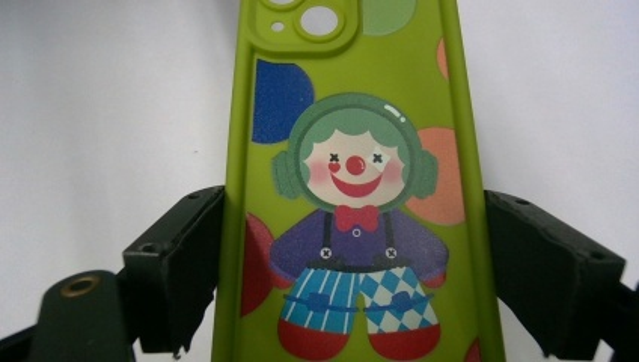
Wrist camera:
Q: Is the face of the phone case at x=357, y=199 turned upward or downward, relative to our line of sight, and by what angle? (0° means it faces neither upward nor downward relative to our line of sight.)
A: upward by 11°
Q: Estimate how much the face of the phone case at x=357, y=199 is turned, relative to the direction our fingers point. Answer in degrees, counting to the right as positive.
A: -2
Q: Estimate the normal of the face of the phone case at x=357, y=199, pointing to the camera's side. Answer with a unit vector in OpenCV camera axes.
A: [-0.02, -0.25, -0.97]
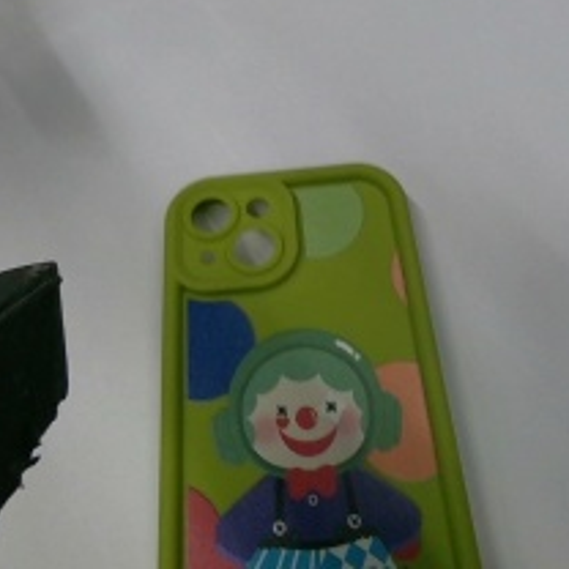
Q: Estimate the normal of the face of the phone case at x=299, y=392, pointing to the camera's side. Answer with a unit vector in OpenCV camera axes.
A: [-0.08, -0.40, -0.91]
